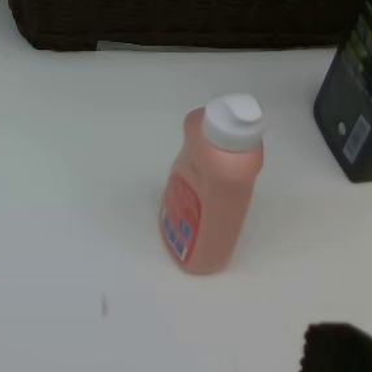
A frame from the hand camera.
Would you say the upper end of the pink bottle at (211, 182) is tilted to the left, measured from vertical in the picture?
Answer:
no
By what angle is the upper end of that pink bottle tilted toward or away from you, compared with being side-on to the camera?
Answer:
43° toward
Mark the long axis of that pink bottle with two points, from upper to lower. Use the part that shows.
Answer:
(233, 91) and (190, 273)
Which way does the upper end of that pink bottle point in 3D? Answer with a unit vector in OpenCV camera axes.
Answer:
x=0.15, y=-0.72, z=-0.68
